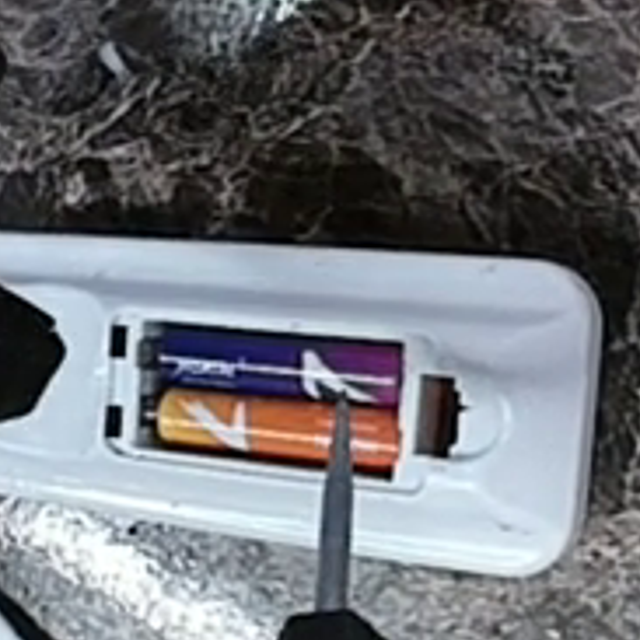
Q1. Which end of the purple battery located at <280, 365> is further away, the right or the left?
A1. The left end.

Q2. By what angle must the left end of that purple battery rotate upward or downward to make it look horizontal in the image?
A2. Turn it 4° downward.

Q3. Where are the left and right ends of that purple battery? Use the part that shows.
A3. <157, 357> and <404, 374>

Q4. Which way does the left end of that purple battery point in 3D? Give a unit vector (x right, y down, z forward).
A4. [-0.93, -0.05, 0.36]

